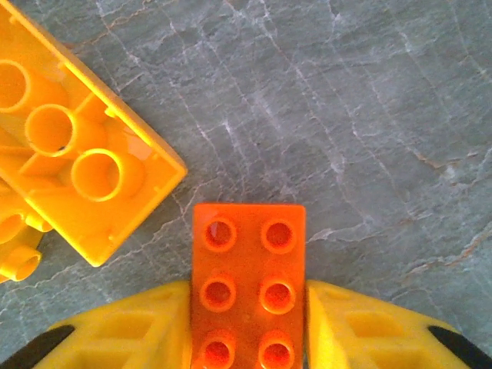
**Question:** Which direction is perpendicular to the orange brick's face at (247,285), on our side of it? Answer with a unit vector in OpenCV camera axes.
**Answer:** x=-0.02, y=0.01, z=-1.00

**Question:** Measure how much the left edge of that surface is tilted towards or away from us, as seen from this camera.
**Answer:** away from us by 1 degree

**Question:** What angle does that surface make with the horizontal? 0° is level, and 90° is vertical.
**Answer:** 0 degrees

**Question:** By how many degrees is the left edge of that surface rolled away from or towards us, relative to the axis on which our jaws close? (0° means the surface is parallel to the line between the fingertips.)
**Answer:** away from us by 1 degree

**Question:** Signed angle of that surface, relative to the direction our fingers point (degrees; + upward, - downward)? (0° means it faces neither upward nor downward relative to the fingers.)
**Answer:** 26

